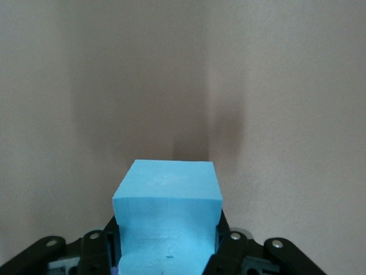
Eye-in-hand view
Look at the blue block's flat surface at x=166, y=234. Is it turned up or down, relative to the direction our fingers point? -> down
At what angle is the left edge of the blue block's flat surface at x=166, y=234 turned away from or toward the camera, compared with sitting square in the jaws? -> 0°
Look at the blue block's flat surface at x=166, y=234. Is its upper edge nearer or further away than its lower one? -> nearer
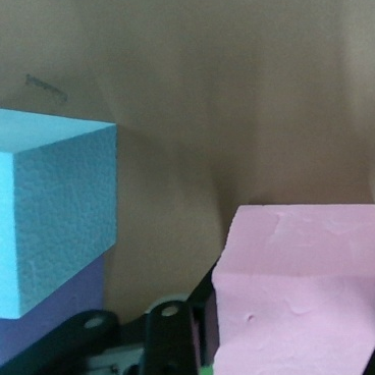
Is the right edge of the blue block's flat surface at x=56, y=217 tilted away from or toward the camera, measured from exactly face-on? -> away from the camera
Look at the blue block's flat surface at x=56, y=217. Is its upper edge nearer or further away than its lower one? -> nearer
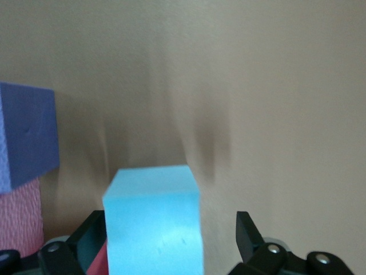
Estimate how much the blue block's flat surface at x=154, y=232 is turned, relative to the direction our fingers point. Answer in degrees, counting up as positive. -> -4
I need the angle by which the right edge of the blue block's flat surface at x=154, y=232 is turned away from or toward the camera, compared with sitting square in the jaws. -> 8° away from the camera
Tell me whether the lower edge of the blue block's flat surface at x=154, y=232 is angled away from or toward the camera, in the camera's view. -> away from the camera
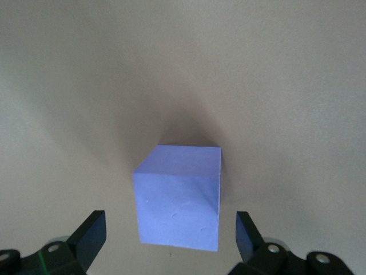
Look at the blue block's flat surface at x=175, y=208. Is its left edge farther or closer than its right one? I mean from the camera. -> farther
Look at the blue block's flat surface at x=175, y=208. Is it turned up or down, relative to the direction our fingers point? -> down
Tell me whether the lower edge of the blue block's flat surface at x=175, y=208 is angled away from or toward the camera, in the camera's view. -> away from the camera
